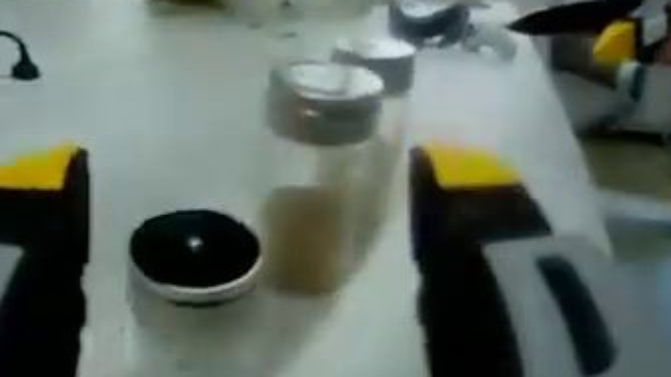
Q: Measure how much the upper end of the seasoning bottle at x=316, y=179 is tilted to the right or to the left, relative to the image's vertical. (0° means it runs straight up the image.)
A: 4 deg right
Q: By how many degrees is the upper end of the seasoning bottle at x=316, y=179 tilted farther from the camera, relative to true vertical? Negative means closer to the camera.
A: -2
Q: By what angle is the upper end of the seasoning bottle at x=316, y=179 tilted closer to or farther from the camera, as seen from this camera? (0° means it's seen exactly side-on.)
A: 36 deg closer
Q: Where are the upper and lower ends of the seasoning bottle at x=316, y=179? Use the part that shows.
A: x=322, y=62 and x=306, y=293
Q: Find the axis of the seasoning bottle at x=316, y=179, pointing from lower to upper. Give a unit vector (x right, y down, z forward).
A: (0.06, -0.82, -0.57)
